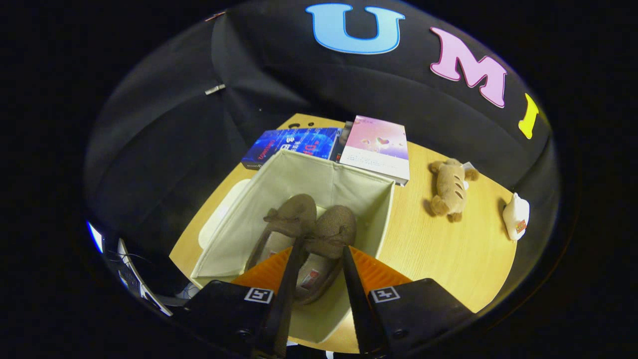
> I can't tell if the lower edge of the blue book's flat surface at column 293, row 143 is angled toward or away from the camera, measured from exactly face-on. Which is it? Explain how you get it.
Normal (right, down, forward): [-0.20, -0.64, -0.74]
Result: Toward.
